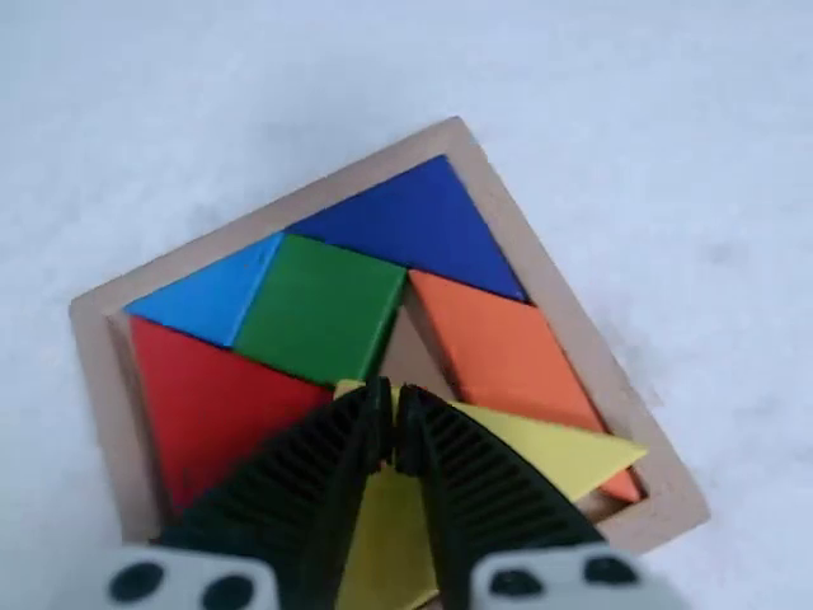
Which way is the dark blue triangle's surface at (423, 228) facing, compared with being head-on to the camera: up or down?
Up
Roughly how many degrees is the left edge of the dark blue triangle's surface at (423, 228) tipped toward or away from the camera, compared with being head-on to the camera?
Away from the camera by 7 deg
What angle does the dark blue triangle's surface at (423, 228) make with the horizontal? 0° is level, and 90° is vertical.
4 deg
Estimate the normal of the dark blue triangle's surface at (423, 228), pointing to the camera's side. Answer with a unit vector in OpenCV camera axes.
[-0.14, -0.36, -0.92]
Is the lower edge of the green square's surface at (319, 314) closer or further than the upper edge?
Closer
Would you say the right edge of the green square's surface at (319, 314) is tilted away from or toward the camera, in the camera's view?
Toward the camera
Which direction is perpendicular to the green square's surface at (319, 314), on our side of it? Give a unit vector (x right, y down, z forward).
[-0.18, -0.34, -0.92]
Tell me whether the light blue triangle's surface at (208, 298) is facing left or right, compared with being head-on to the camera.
Left
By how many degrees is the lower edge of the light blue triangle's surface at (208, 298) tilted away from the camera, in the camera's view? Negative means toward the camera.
-23
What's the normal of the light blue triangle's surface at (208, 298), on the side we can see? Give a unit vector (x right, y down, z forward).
[-0.15, -0.34, -0.93]
